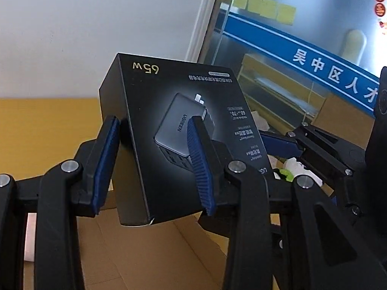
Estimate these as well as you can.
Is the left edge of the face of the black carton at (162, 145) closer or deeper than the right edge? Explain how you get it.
Normal (right, down, forward): x=0.55, y=-0.12, z=-0.83
Result: Closer
